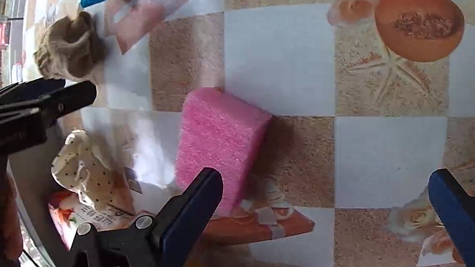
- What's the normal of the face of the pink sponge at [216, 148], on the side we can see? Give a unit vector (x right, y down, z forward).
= x=-0.48, y=0.33, z=-0.82
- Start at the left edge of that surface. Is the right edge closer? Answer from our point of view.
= yes
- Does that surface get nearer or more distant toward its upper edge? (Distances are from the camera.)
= nearer
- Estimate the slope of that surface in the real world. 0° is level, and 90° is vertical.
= 4°
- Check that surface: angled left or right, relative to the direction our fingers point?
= left
